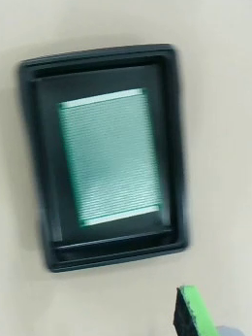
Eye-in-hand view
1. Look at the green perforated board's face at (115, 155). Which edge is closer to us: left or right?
Left
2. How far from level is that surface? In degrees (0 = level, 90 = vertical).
0°
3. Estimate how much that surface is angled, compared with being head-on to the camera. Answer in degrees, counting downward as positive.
7
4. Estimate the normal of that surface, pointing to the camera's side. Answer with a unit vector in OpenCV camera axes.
[0.18, 0.16, -0.97]
